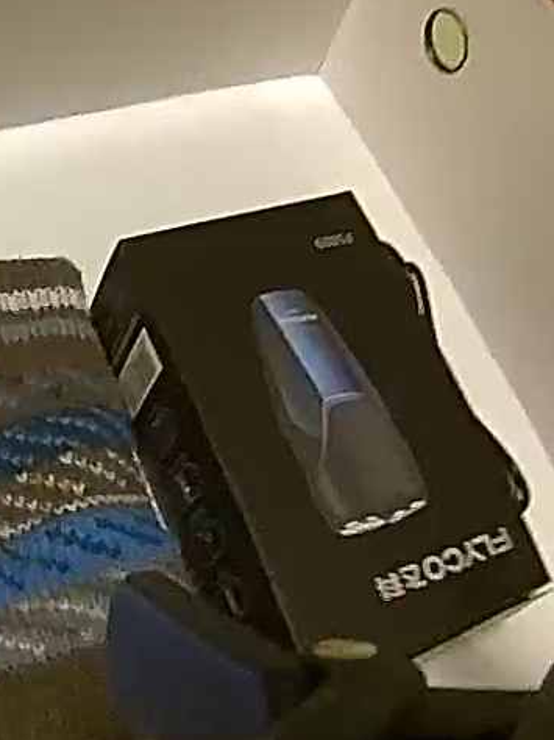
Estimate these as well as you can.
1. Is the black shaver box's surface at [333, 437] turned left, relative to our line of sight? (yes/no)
no
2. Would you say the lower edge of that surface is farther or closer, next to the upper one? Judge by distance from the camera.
closer
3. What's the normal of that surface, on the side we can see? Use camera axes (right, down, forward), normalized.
[0.34, -0.51, -0.79]
